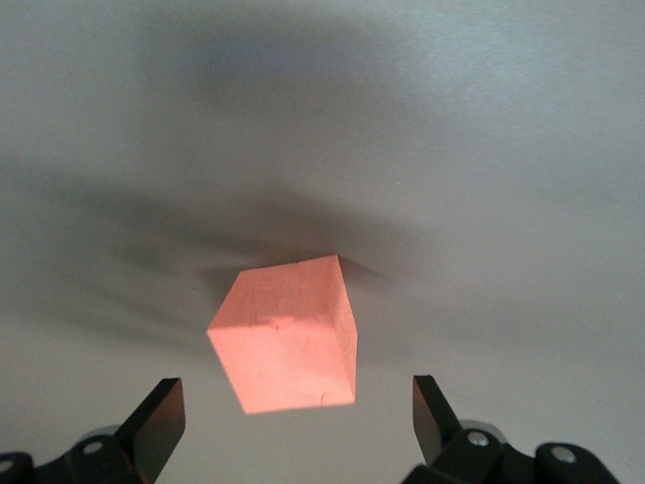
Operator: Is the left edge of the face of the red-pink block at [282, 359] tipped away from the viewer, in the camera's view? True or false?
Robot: True
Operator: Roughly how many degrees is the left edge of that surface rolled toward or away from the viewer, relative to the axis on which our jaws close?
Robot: 6 degrees away from the viewer
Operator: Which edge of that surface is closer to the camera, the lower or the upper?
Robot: The upper edge
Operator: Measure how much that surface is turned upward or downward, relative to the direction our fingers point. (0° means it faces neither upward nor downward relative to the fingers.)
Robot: 18 degrees downward
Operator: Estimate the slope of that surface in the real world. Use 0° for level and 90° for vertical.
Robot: 2 degrees
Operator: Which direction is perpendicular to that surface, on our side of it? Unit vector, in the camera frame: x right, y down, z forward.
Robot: (-0.10, 0.42, -0.90)
